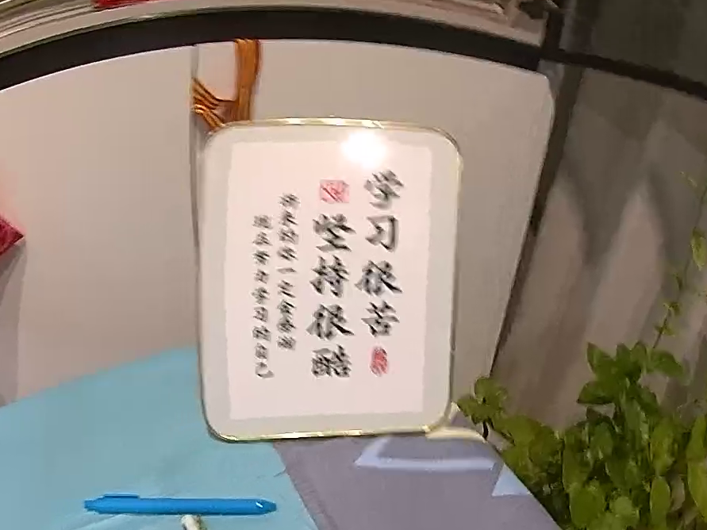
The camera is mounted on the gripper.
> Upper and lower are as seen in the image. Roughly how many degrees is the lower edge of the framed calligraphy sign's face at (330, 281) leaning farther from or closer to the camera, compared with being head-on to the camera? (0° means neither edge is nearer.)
closer to the camera by 1°
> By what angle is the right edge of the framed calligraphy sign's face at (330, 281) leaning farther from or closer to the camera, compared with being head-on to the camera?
farther from the camera by 3°
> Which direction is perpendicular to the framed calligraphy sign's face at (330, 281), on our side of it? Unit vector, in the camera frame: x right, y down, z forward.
[0.11, -0.05, -0.99]
